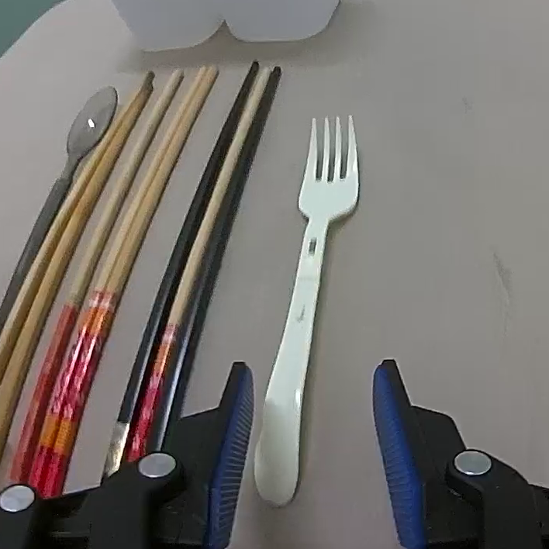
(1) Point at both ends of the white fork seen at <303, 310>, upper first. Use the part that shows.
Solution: <341, 115> and <264, 503>
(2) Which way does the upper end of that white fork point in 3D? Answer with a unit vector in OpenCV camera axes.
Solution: x=0.21, y=-0.86, z=0.46
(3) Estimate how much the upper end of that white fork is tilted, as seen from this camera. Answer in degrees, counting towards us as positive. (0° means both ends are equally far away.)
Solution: -29
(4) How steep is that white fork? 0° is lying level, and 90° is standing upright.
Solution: 0°.
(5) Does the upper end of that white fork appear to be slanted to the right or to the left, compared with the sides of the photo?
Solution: Right.
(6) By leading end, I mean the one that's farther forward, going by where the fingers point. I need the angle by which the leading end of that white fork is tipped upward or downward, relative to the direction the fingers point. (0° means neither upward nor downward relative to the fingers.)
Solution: 44° up.
